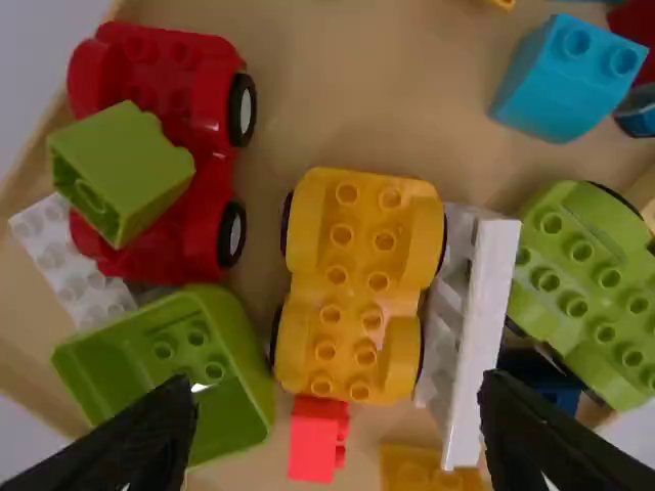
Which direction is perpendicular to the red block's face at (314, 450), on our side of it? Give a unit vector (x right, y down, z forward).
x=-0.06, y=0.24, z=-0.97

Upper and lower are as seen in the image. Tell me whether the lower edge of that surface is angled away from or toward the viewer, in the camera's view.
away from the viewer

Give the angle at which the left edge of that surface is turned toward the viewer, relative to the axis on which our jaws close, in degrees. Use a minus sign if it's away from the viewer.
-2

